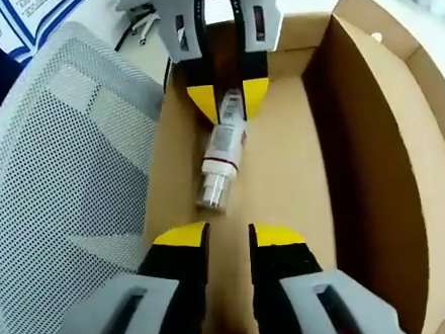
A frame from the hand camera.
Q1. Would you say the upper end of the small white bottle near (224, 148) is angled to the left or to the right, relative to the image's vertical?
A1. Right

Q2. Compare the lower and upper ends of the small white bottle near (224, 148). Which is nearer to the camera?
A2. The lower end

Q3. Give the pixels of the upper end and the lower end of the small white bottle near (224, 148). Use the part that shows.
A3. (238, 87) and (210, 209)

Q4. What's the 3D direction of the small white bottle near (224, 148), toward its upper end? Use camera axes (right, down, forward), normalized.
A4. x=0.22, y=-0.95, z=0.23

